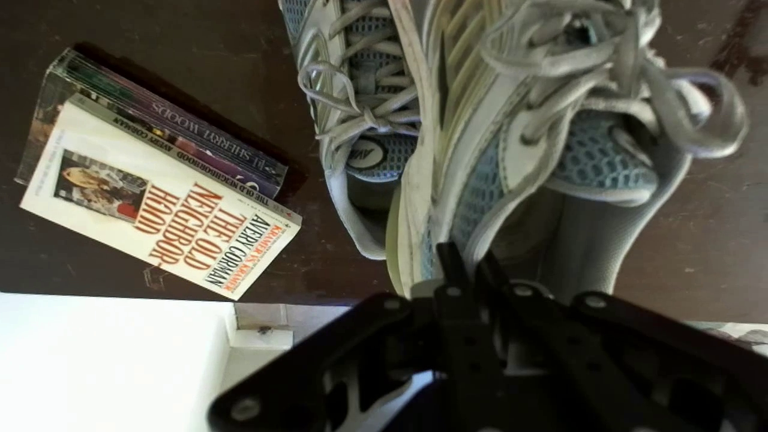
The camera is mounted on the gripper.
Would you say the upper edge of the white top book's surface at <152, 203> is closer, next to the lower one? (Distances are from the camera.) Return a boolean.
true
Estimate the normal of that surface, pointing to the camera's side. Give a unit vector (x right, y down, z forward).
(0.06, 0.60, -0.80)
